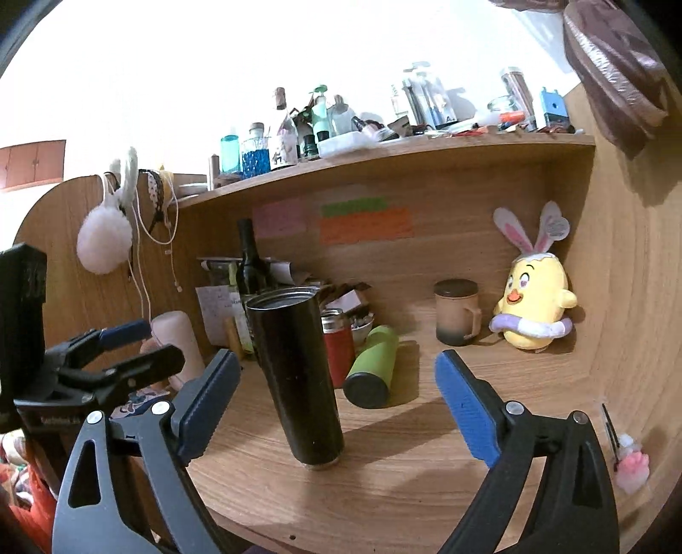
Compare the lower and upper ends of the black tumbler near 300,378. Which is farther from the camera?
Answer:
The lower end
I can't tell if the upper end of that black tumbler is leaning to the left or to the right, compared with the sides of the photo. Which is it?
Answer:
To the left
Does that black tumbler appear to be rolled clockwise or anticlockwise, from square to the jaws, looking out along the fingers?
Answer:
Anticlockwise
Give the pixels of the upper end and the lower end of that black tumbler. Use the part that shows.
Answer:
279,289 and 327,464
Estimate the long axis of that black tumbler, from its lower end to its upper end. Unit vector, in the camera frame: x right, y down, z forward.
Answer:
[-0.16, -0.97, -0.21]
